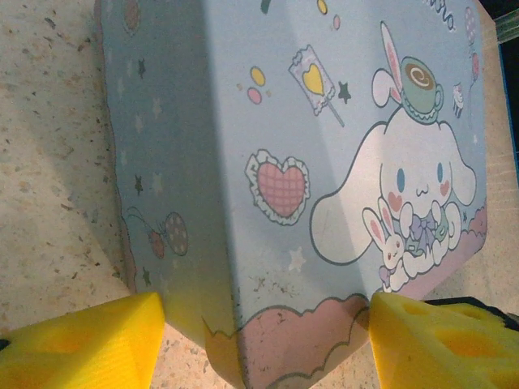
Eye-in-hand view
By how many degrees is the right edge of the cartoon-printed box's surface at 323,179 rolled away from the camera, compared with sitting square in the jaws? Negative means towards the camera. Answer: 40
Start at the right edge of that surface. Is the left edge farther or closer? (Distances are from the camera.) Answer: closer
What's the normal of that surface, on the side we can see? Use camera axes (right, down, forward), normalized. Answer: [0.63, -0.04, -0.78]
